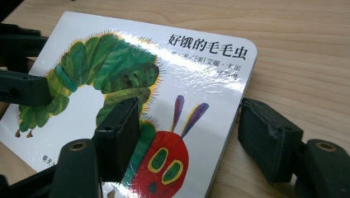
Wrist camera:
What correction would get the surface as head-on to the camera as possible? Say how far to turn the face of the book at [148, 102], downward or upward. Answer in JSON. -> {"turn": "down", "degrees": 17}
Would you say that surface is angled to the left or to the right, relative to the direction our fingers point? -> Left
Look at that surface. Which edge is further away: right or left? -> Left
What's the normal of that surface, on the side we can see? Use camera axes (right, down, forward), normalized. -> x=-0.35, y=-0.28, z=-0.90
